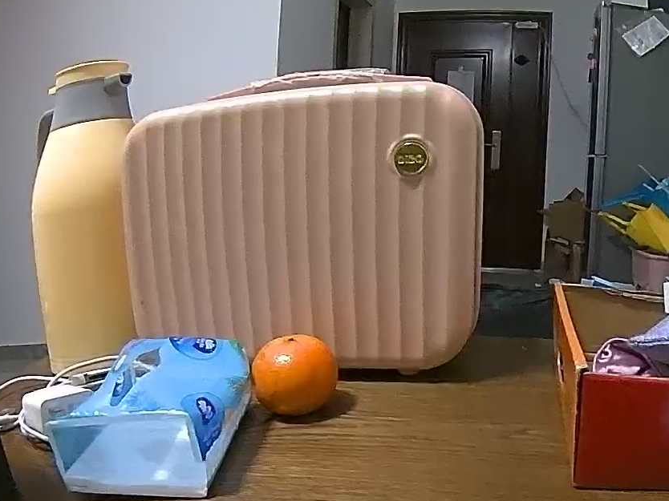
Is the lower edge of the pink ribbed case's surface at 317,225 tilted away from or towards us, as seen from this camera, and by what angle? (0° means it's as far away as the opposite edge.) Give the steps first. Normal (right, down, forward): x=-0.26, y=0.15, z=-0.95
Result: 7 degrees away.
